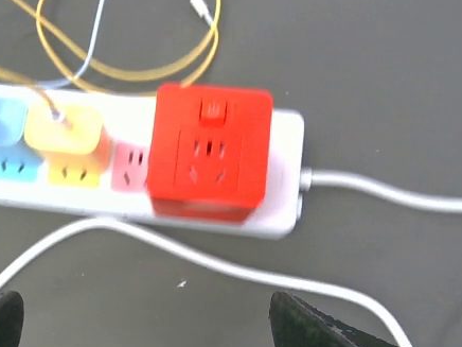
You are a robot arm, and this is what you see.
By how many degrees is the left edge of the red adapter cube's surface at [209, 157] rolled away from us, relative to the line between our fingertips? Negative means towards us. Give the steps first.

Normal (right, down, forward): (0.10, -0.24, -0.97)
Line between the fingertips: (0.98, 0.02, 0.19)
Result: 5

